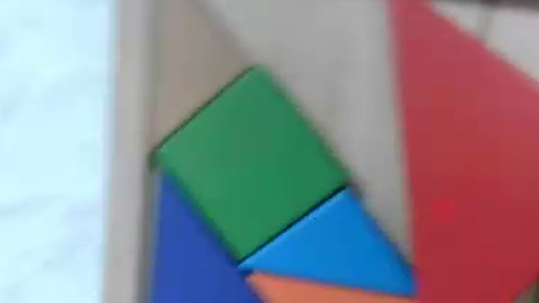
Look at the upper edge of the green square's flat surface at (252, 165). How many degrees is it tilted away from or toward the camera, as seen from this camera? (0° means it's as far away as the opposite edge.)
Toward by 6 deg.
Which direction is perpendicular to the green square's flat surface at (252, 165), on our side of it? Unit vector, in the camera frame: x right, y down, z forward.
x=-0.04, y=0.08, z=-1.00
